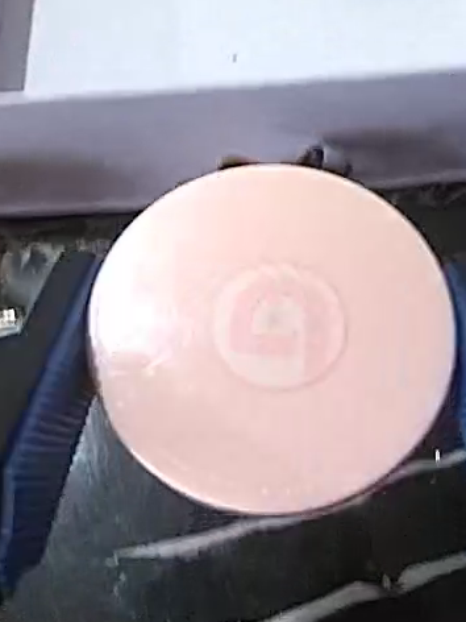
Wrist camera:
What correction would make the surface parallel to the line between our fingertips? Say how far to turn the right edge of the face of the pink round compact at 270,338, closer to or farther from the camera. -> turn it farther from the camera by 1°
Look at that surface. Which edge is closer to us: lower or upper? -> lower
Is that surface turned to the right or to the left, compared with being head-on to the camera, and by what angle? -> 0°
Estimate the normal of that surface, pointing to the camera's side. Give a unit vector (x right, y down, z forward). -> [-0.05, -0.29, -0.96]
